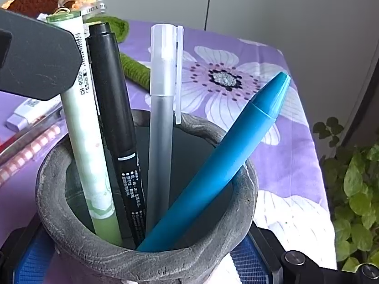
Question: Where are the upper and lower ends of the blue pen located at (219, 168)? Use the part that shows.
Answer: (285, 73) and (145, 257)

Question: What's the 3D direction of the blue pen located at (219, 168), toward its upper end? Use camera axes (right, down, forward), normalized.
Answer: (0.54, -0.79, -0.29)

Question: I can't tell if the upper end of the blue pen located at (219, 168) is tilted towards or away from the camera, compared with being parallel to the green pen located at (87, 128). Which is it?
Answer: Away

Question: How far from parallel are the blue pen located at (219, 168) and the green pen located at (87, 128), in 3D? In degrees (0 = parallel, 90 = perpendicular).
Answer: 32 degrees

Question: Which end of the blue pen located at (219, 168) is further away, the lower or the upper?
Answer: Lower

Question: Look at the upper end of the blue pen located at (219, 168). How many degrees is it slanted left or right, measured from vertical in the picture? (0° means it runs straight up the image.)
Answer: 37 degrees right

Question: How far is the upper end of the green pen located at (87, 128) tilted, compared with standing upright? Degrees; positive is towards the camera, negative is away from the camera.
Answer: -16

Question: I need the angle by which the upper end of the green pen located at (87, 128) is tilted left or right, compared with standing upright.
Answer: 3 degrees left

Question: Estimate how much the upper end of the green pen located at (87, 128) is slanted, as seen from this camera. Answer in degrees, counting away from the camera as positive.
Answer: -26

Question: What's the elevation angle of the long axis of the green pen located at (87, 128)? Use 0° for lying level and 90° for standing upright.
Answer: 74 degrees

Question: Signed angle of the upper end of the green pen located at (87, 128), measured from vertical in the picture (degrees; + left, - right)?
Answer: 7

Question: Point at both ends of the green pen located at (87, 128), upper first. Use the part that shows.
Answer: (75, 6) and (105, 249)

